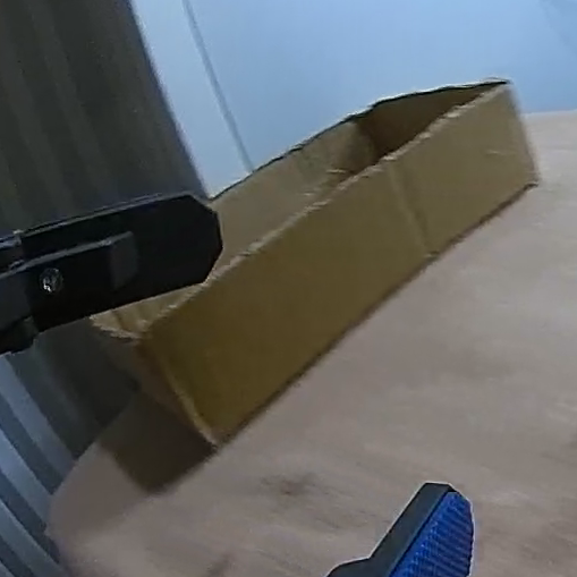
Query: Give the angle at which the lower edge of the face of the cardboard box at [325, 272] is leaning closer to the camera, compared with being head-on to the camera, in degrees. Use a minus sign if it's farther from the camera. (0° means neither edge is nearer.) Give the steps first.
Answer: Normal (right, down, forward): x=0.47, y=0.14, z=-0.87
Result: -8
